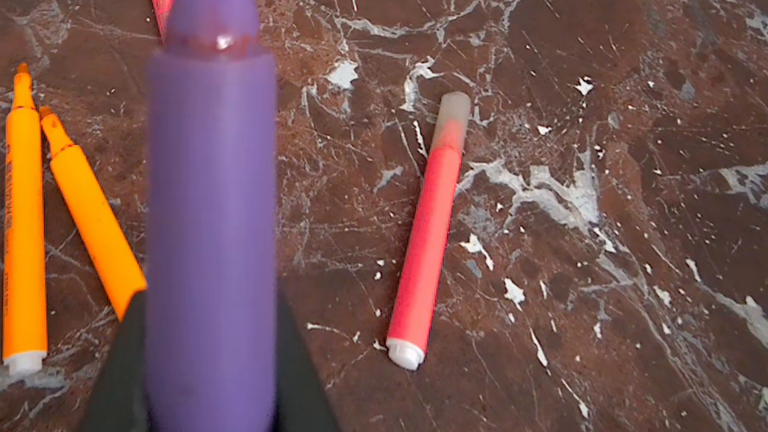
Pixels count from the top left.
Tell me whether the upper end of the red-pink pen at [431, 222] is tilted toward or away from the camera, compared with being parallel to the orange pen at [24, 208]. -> Away.
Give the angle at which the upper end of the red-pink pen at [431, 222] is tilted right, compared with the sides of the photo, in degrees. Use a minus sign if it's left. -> 12
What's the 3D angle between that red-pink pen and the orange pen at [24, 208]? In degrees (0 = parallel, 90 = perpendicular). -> 38 degrees.
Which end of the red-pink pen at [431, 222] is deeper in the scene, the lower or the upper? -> Upper.
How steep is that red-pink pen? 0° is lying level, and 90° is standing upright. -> 0 degrees.
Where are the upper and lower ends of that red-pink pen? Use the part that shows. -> [459, 91] and [400, 367]
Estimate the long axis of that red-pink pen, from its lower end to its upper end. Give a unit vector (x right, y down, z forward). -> (0.28, -0.84, 0.47)
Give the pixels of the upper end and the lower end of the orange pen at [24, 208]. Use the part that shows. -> [22, 64] and [26, 374]
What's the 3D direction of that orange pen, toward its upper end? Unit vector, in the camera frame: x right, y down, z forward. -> (-0.31, -0.93, 0.22)
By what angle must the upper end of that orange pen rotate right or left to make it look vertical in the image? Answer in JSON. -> {"turn": "right", "degrees": 1}
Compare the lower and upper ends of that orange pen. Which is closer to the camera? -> Lower.
